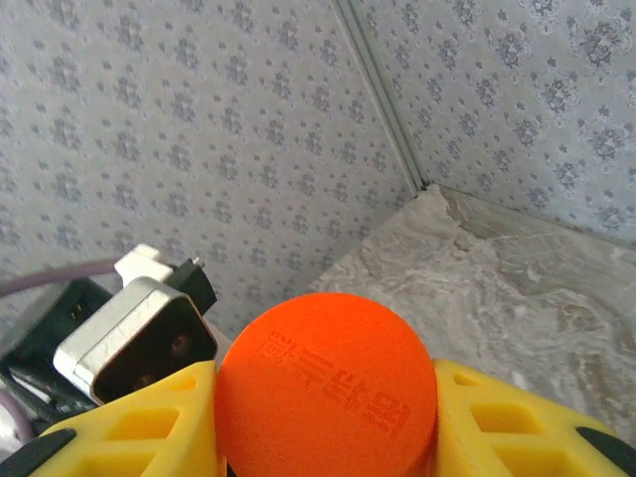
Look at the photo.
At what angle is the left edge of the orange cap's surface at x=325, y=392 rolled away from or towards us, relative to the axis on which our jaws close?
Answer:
3 degrees away from us
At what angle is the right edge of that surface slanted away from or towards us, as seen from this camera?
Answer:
4 degrees towards us
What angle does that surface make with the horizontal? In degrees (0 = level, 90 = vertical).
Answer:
26 degrees
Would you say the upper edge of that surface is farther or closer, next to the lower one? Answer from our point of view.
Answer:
farther
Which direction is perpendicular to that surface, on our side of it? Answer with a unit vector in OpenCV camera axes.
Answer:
(-0.08, -0.63, -0.77)
